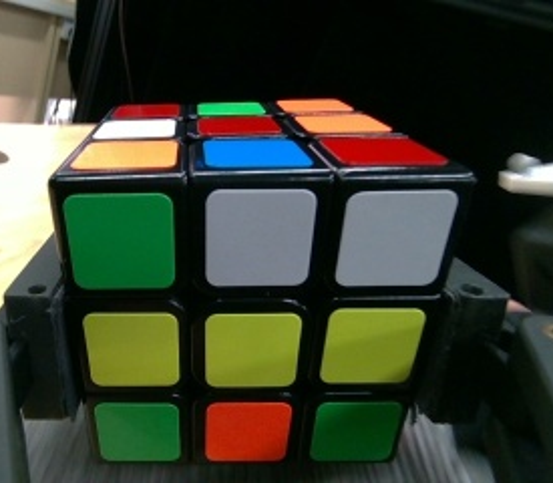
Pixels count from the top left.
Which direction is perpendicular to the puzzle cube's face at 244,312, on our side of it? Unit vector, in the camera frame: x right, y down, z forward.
[0.16, 0.41, -0.90]
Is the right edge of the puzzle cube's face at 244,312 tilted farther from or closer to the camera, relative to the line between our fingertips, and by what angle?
1° closer.
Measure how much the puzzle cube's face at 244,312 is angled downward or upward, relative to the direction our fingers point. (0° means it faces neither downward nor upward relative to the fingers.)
6° down.
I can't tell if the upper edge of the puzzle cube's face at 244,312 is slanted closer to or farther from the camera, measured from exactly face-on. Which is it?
Closer.
